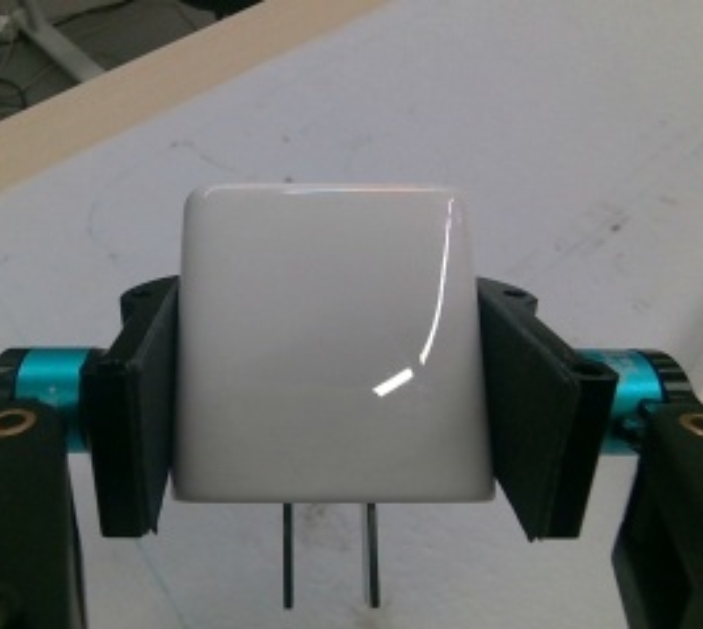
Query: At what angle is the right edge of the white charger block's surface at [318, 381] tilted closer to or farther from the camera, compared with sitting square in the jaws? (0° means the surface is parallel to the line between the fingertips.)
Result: closer by 1 degree
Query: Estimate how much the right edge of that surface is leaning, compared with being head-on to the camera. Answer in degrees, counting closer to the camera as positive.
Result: -4
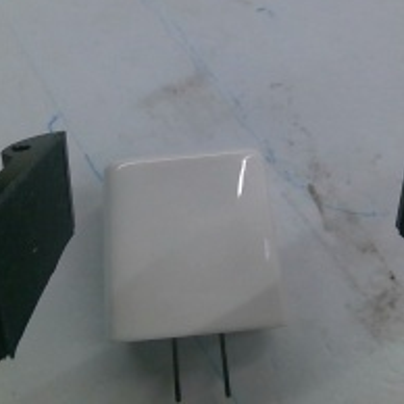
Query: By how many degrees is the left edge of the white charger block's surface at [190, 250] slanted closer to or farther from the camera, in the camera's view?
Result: farther by 3 degrees
